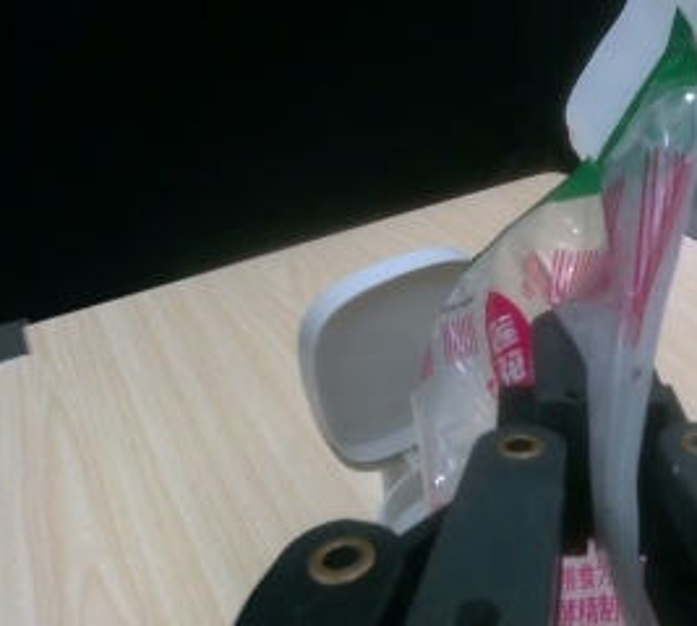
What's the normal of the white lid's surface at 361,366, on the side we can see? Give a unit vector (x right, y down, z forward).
x=0.49, y=0.43, z=-0.76
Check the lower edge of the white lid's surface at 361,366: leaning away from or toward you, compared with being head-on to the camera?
away
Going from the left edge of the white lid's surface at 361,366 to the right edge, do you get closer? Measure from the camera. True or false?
false
